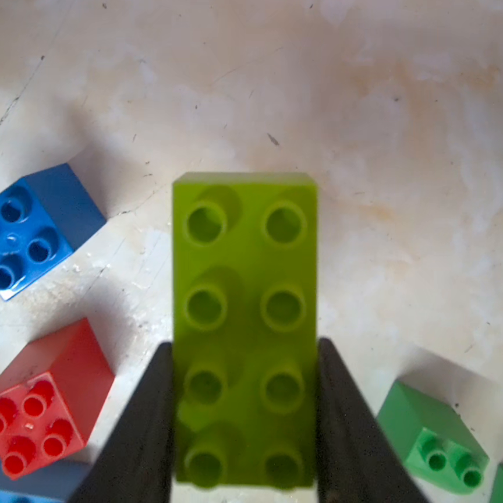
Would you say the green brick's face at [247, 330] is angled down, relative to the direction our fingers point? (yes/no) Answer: no
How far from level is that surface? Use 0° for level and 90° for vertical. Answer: 3 deg
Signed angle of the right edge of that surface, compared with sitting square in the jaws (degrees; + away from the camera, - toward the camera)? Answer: -2
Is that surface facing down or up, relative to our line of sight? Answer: down
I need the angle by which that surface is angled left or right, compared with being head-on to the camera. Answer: 0 deg
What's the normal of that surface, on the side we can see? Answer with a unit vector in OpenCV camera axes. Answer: x=0.01, y=0.29, z=-0.96
